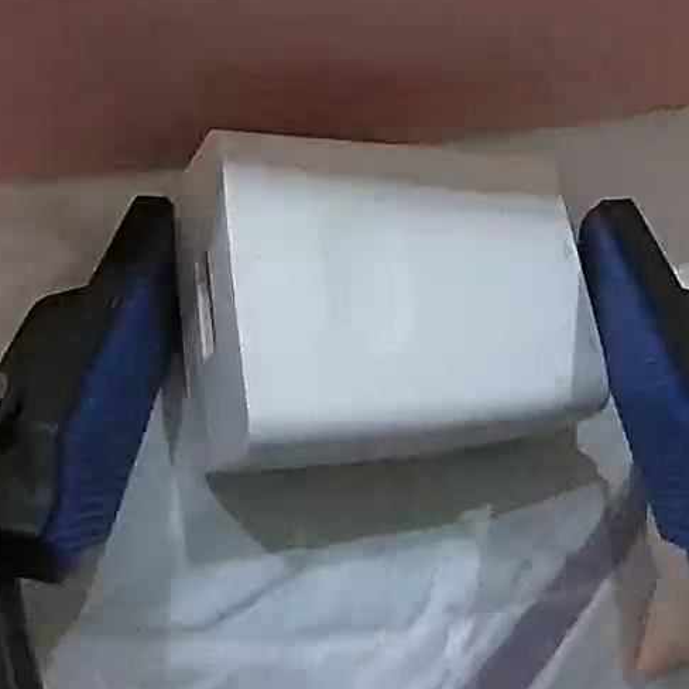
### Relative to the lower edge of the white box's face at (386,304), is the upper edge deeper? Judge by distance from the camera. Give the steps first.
Normal (right, down, forward): (0.36, -0.21, -0.91)
Result: yes

